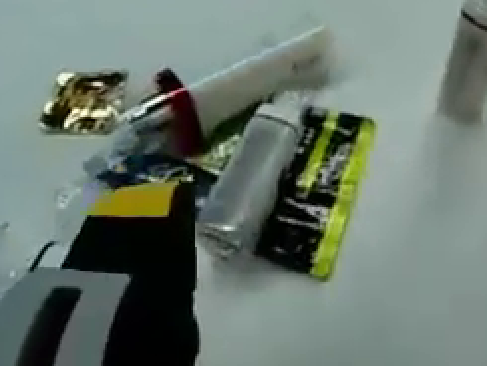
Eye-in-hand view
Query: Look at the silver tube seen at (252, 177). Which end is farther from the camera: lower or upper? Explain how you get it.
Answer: Ends: lower (217, 255); upper (290, 99)
Axis, upper to lower (right, down, forward): (-0.39, 0.78, -0.50)
Result: upper
